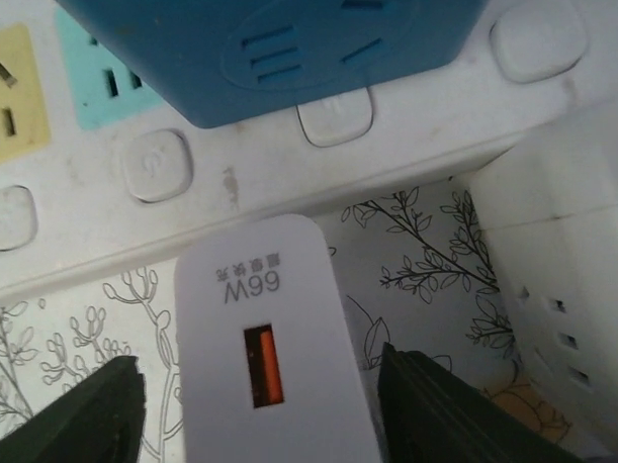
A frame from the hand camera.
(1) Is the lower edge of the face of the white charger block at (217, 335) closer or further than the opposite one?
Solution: closer
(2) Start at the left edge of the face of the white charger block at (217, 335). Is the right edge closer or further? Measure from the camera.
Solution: closer
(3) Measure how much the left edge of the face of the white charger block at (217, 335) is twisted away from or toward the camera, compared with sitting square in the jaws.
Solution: away by 14 degrees
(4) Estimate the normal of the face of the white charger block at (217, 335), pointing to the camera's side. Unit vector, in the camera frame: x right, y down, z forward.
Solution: (-0.18, -0.34, -0.92)
